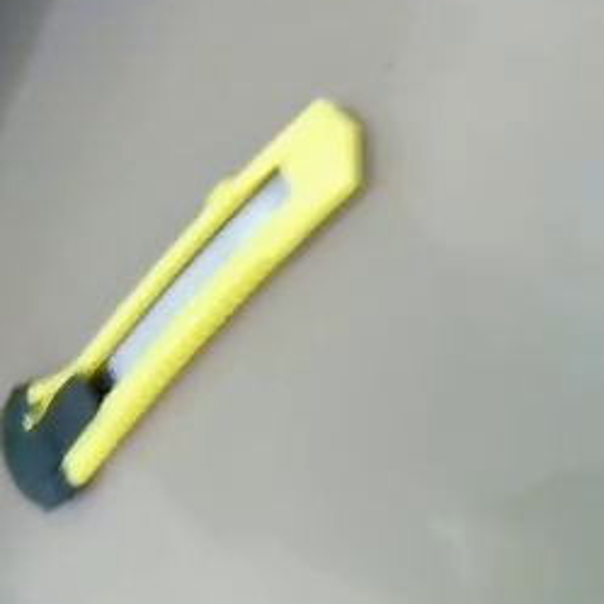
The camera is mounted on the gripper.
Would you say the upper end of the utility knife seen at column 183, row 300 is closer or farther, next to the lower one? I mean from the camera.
Closer.

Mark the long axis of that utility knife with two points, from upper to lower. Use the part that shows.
column 362, row 124 and column 27, row 497

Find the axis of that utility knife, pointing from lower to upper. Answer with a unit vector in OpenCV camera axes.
(0.67, -0.59, -0.45)

